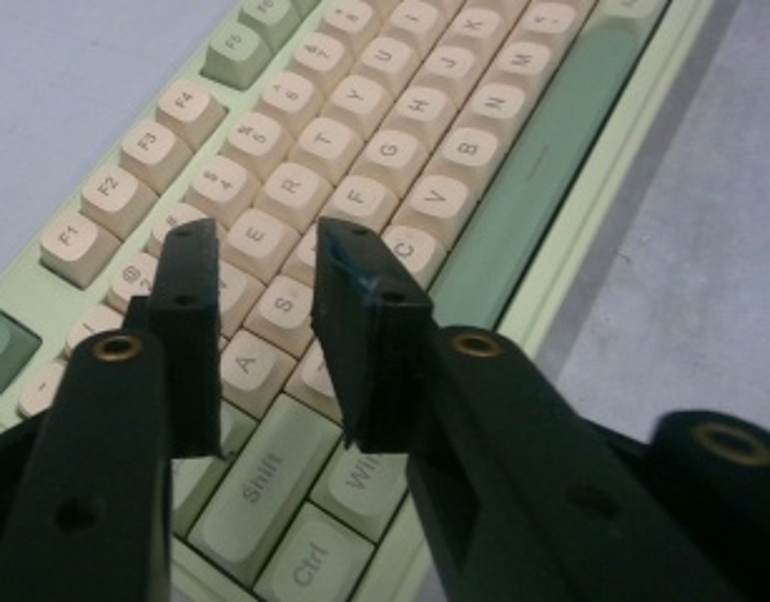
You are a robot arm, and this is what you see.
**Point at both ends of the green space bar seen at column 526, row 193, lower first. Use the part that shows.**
column 447, row 327 and column 623, row 28

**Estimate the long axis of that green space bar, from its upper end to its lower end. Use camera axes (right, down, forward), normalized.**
[-0.48, 0.78, -0.40]

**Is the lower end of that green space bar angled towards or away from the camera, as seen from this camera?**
Towards the camera

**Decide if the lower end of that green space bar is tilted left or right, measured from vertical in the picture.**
Left

